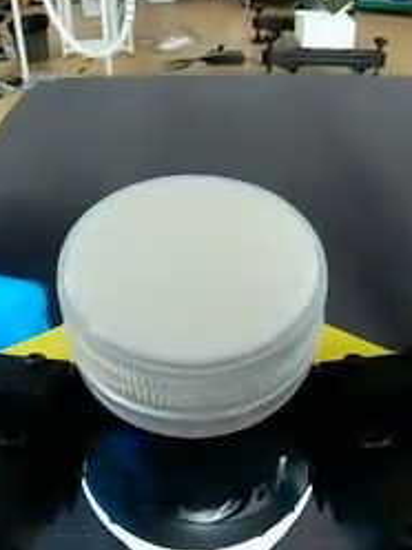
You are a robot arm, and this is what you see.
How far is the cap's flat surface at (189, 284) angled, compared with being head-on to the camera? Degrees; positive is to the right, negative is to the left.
-1

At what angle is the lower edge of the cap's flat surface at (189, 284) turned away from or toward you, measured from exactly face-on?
30° toward.

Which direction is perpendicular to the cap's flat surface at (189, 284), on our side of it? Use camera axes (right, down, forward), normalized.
[0.01, -0.51, -0.86]

